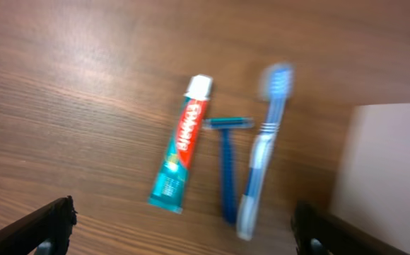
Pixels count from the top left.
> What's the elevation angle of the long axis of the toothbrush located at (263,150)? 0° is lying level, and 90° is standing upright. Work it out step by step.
Ends: upper (285,63); lower (241,238)
Axis, lower to upper (right, down, forward): (0.23, -0.97, -0.04)
Up: (0.08, 0.04, -1.00)
Result: 1 degree
